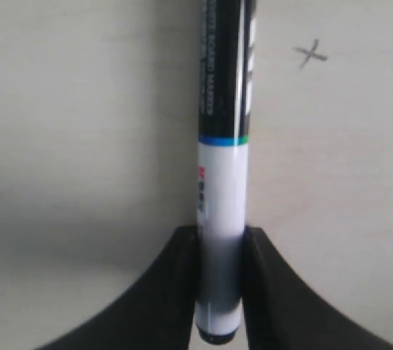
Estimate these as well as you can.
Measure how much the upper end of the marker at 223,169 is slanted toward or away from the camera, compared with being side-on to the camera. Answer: 20° toward the camera
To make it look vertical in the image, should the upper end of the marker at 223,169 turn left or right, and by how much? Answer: turn it 1° left
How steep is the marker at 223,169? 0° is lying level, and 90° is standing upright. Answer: 3°
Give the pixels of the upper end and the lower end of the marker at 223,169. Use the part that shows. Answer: 226,0 and 220,343
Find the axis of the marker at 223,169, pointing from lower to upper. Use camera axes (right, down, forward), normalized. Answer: x=0.00, y=-0.96, z=-0.29
